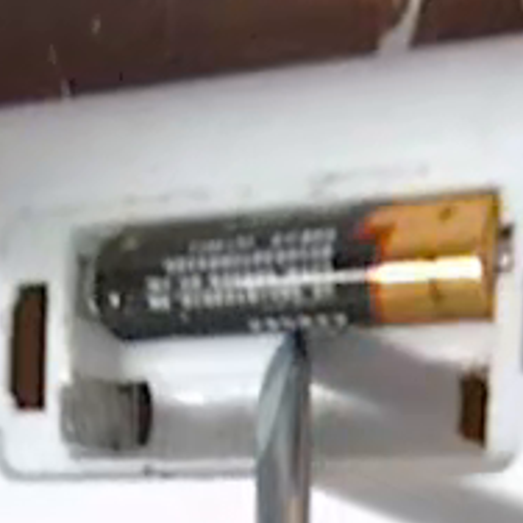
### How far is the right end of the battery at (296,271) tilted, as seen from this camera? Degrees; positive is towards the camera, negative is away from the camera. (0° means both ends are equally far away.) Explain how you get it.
Ends: right (507,253); left (86,289)
Axis, left to right (right, down, forward): (0.87, -0.07, -0.49)
Result: 29

